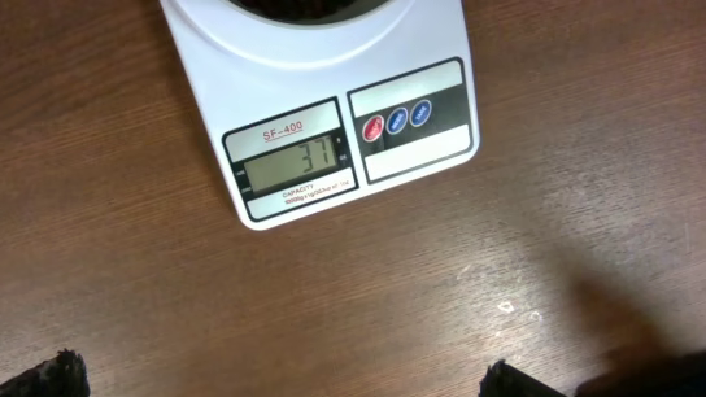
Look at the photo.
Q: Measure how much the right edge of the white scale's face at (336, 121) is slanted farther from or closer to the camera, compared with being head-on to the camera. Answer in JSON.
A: {"direction": "farther", "degrees": 13}
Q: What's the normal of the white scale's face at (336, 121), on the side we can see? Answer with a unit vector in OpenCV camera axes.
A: x=0.26, y=0.28, z=-0.92
